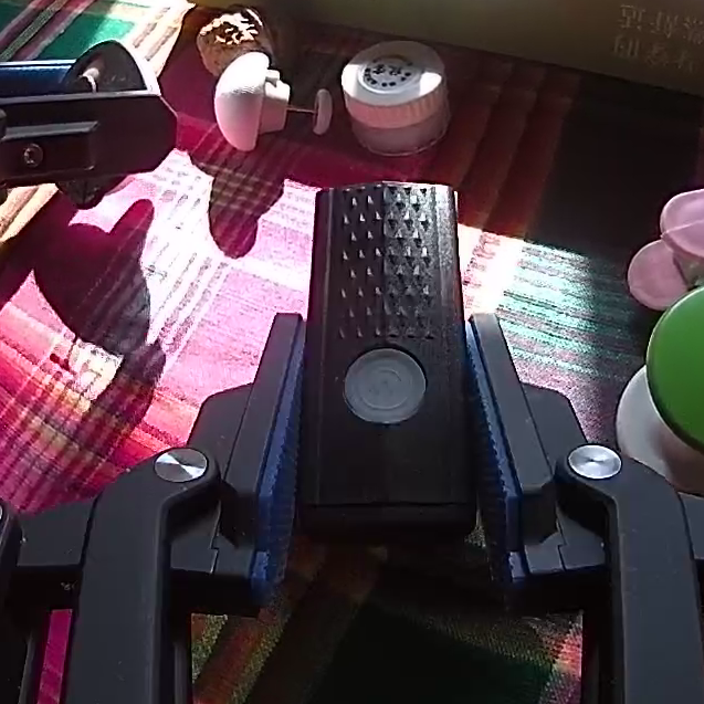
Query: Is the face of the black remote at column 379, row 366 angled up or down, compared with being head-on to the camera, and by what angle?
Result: 19° up
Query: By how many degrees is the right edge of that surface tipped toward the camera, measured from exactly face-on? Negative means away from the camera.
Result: 3
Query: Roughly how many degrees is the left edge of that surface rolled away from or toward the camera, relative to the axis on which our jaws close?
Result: 4° away
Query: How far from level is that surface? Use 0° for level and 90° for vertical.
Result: 7°
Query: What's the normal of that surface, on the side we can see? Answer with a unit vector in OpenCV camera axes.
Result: (-0.09, -0.35, -0.93)
